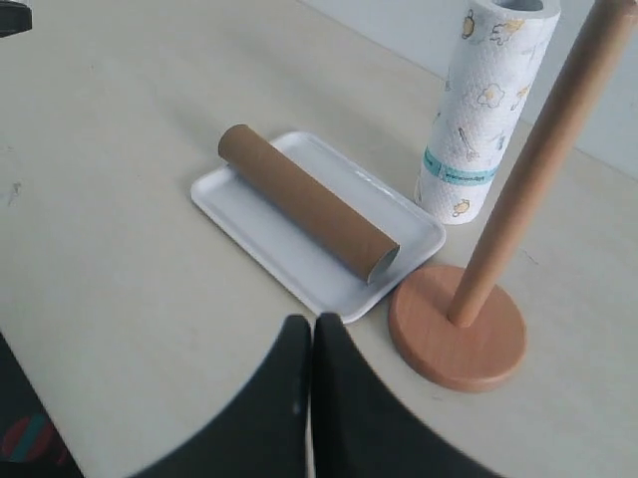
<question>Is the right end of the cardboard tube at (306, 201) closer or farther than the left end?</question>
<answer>Closer.</answer>
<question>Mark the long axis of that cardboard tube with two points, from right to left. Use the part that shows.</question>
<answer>(386, 269) and (225, 132)</answer>
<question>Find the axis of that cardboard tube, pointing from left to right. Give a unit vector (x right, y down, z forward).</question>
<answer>[0.69, 0.61, -0.40]</answer>
